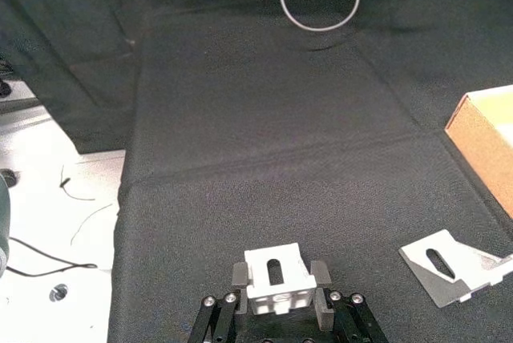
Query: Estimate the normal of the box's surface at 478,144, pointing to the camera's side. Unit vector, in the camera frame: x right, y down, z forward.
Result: [-0.98, 0.18, -0.07]
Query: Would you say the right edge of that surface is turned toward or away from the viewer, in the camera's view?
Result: Toward.
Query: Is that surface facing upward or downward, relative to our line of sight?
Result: Down.
